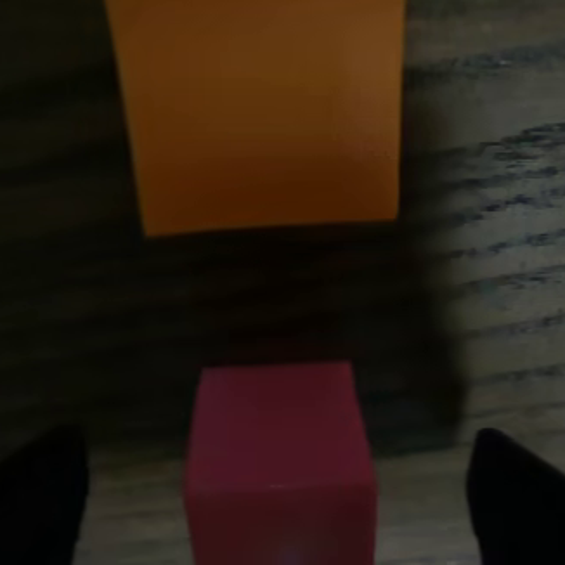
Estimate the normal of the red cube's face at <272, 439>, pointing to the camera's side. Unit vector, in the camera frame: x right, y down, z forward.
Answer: x=-0.07, y=-0.90, z=-0.42
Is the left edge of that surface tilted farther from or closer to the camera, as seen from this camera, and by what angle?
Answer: Farther by 6 degrees
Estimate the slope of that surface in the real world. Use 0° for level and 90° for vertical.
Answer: 87 degrees
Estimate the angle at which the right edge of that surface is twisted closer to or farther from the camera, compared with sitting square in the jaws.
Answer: Closer by 4 degrees
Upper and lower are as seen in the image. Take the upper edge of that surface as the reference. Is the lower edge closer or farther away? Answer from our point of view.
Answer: Closer
